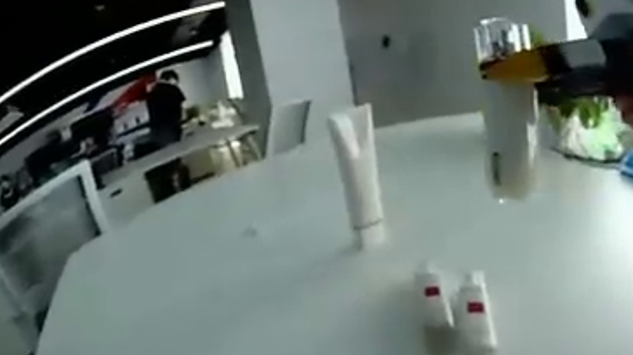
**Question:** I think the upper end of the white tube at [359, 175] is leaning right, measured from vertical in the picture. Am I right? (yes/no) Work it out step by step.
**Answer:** Ends: upper [347, 107]; lower [371, 245]
Result: no

